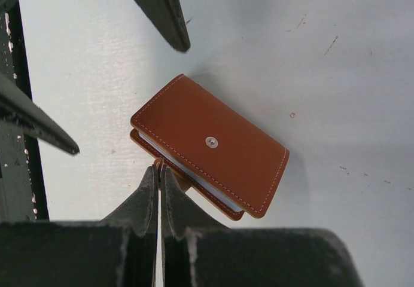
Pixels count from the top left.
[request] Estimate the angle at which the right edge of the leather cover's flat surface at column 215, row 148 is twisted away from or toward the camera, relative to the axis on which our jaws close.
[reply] Away from the camera by 14°.
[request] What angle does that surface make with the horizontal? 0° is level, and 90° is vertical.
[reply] 48°.
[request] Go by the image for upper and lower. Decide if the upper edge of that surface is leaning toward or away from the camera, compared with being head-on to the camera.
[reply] Away from the camera.
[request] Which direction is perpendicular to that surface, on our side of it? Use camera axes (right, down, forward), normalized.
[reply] (0.38, -0.51, -0.77)
